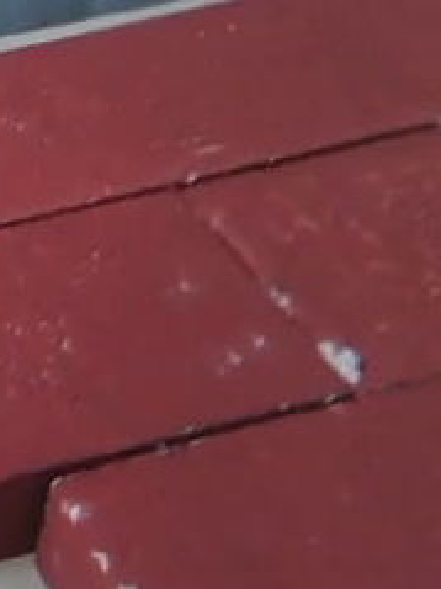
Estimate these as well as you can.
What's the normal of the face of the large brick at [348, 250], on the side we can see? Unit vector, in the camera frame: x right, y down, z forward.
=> [0.21, -0.71, -0.67]
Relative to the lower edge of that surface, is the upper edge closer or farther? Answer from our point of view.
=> Farther.
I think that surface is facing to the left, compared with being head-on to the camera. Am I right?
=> No.
